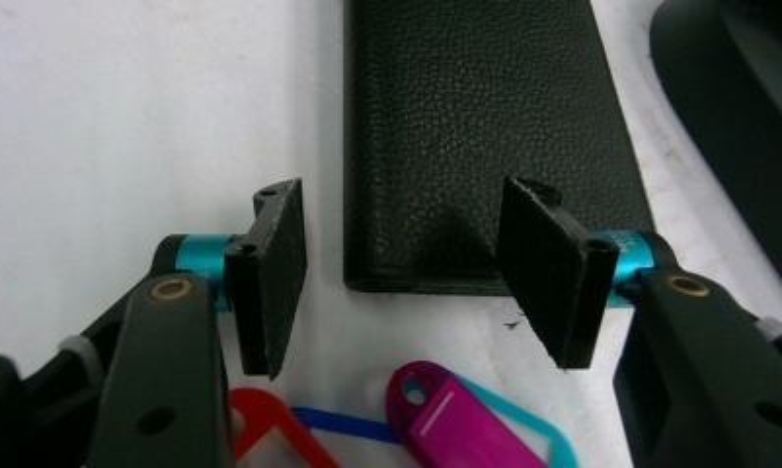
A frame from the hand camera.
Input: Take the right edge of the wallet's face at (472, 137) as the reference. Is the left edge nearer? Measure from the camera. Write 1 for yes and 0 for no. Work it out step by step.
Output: Normal (right, down, forward): x=0.32, y=-0.36, z=-0.87
Result: 1
